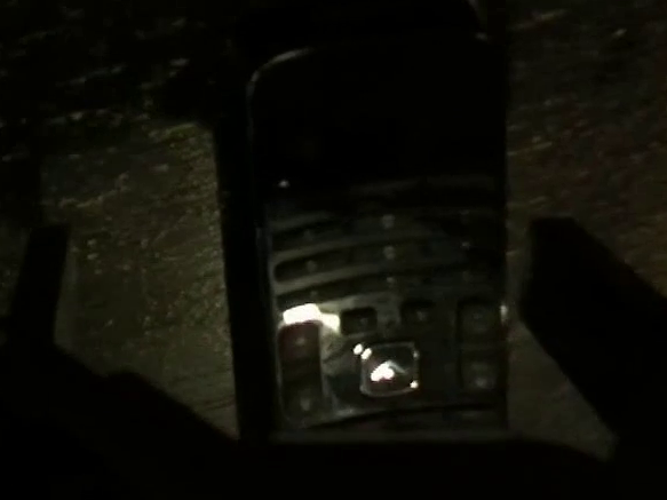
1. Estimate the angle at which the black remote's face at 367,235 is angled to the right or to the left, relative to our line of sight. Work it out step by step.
Normal (right, down, forward): x=0.18, y=0.33, z=-0.92
Result: 13 deg right
